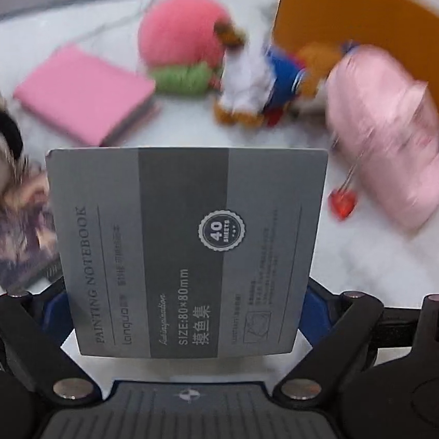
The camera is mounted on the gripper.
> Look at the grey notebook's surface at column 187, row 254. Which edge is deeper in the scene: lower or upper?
lower
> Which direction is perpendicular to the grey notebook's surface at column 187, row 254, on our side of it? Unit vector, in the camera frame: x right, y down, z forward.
[0.10, 0.39, -0.92]
